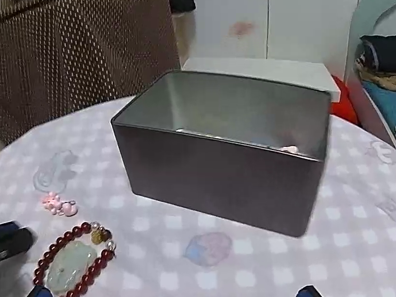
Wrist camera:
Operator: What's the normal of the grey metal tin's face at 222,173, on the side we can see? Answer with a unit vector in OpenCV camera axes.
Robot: x=-0.38, y=0.58, z=-0.72
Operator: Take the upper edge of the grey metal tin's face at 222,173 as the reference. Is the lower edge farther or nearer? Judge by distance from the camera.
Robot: Farther.
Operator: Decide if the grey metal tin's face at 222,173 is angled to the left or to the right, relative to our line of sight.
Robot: Left.
